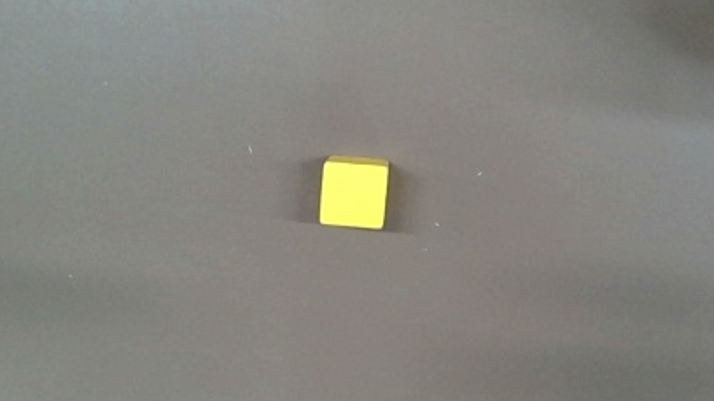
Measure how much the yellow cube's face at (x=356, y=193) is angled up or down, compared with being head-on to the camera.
5° down
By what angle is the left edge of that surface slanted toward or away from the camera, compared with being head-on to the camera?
3° away from the camera
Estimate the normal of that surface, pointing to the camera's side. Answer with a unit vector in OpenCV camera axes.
(-0.05, 0.10, -0.99)
